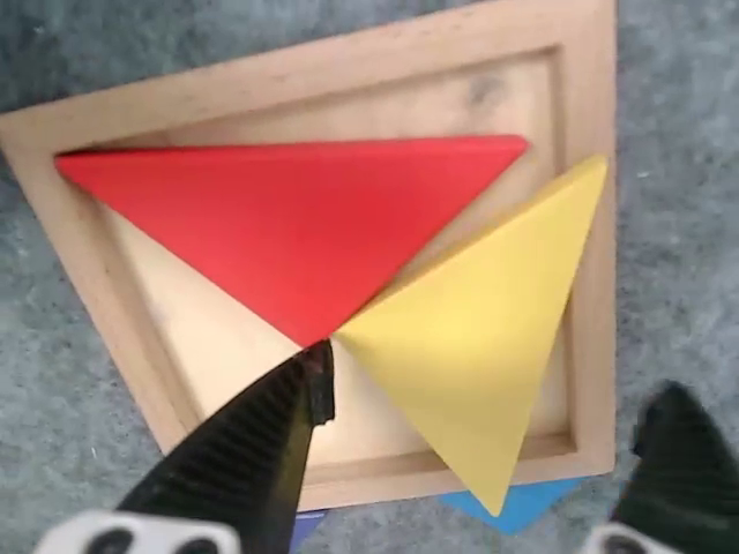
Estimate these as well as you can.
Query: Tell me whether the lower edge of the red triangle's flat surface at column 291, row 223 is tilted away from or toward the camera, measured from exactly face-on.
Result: Away
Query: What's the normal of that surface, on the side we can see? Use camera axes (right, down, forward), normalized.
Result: x=0.01, y=0.46, z=-0.89
